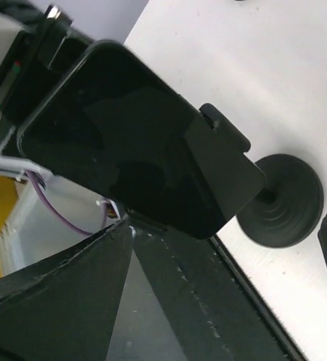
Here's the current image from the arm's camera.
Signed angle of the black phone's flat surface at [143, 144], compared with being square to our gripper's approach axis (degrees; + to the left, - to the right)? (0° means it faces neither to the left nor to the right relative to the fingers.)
-25
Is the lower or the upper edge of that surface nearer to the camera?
the upper edge
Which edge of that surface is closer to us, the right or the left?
the left edge
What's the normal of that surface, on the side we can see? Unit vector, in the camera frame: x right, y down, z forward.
[0.27, 0.57, -0.77]
